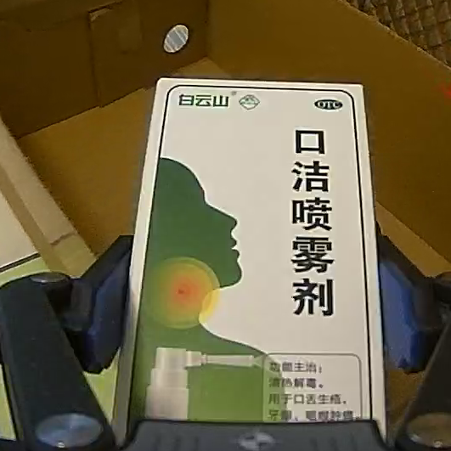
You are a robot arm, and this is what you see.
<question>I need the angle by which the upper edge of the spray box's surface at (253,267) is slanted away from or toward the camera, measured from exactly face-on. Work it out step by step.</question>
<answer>Normal (right, down, forward): [-0.01, -0.45, -0.89]
Result: Away from the camera by 23°.</answer>
